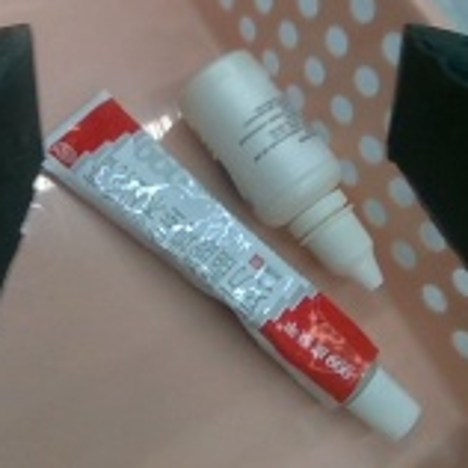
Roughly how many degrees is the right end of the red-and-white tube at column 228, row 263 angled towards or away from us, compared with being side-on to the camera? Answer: towards by 4 degrees
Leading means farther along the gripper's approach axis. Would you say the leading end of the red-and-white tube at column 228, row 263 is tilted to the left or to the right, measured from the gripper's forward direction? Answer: left
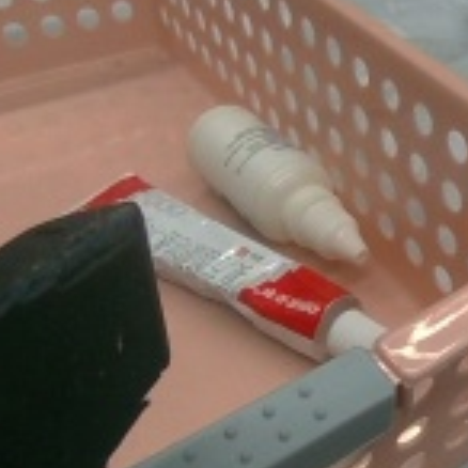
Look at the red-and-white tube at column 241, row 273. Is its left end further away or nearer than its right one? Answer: further away
